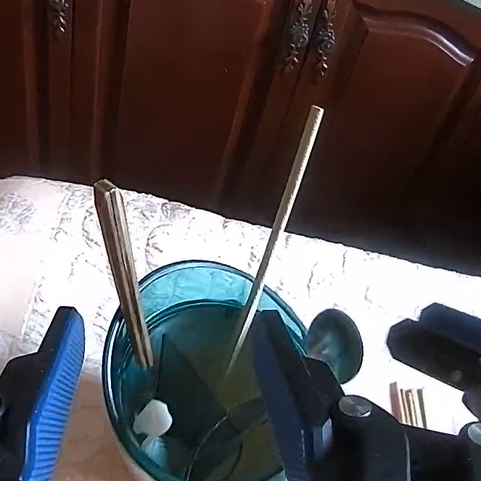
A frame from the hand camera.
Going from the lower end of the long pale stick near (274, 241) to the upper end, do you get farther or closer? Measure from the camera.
closer

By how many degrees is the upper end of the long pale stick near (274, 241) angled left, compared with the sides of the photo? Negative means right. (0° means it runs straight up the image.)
-19

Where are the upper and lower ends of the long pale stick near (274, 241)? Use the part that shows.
(316, 105) and (224, 374)

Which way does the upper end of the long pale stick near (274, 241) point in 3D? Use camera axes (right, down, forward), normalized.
(0.28, -0.89, -0.36)

